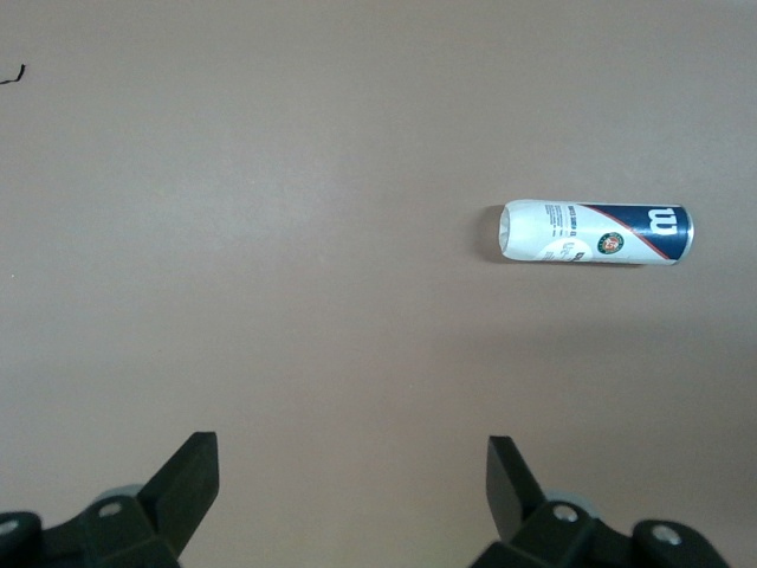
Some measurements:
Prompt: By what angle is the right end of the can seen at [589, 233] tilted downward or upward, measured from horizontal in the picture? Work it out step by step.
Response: Ends: right [693, 237]; left [499, 230]
Result: Down by 2°.

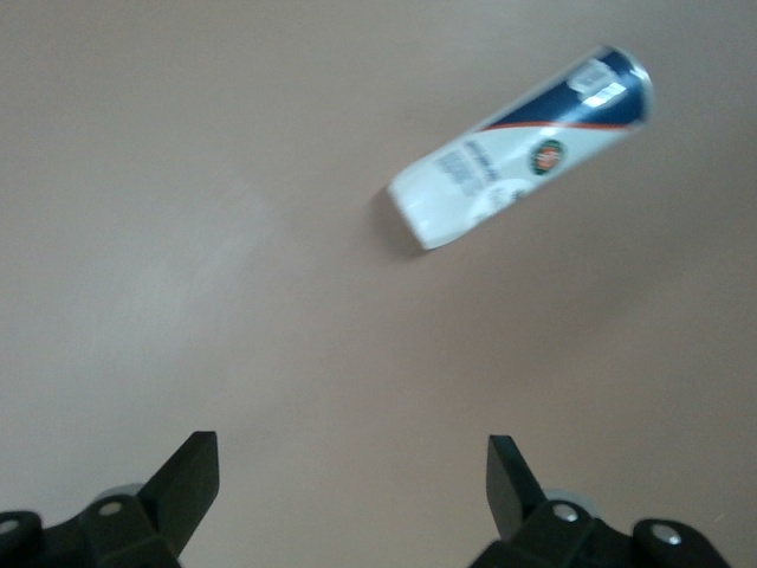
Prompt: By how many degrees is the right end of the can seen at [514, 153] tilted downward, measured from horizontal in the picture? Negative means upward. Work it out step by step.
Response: Ends: right [645, 70]; left [406, 221]
Result: -32

